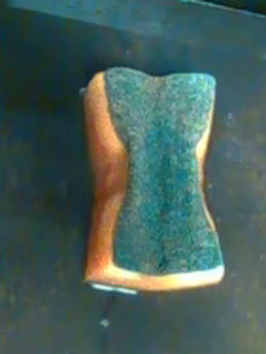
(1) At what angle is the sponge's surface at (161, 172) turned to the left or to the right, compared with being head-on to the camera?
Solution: To the right by 14°
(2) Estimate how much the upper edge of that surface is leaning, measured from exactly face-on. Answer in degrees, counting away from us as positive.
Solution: 20
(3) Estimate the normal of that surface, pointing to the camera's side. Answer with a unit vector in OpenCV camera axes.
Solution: (0.19, -0.32, -0.93)
